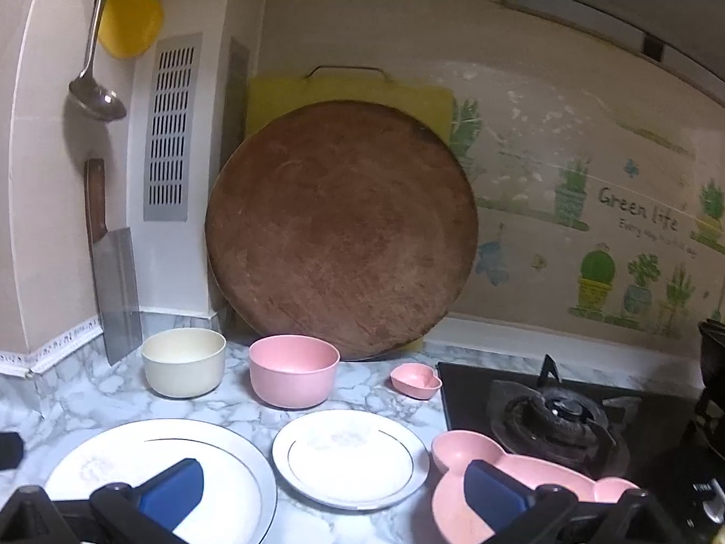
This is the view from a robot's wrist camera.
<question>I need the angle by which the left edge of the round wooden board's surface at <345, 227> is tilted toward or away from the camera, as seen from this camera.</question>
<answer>0 deg</answer>
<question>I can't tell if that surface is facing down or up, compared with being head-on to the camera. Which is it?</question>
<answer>down</answer>
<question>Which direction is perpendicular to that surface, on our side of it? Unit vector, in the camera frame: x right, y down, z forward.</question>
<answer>x=0.03, y=0.26, z=-0.97</answer>
